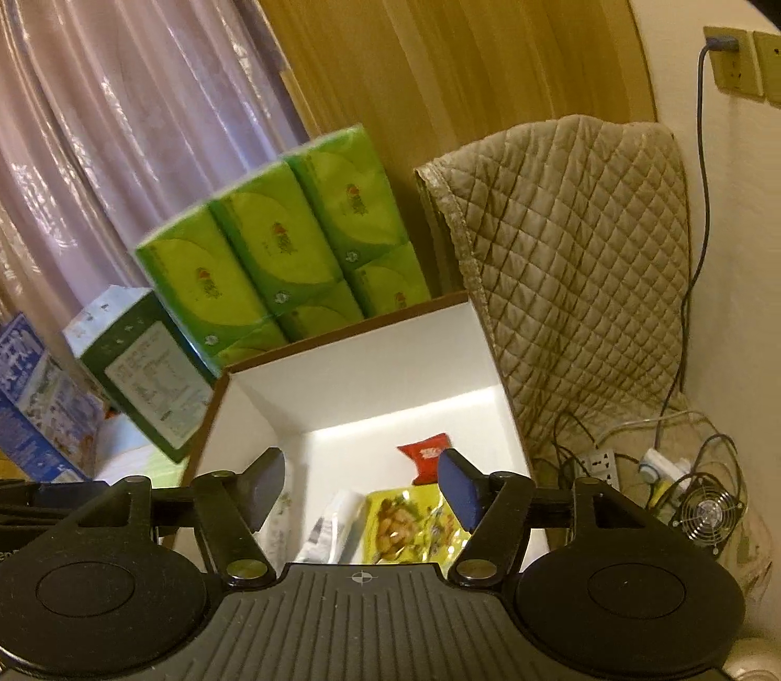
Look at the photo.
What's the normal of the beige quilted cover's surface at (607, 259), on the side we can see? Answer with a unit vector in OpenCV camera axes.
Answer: x=0.12, y=0.46, z=-0.88
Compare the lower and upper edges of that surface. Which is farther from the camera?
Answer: The lower edge
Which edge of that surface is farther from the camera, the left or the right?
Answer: The right edge
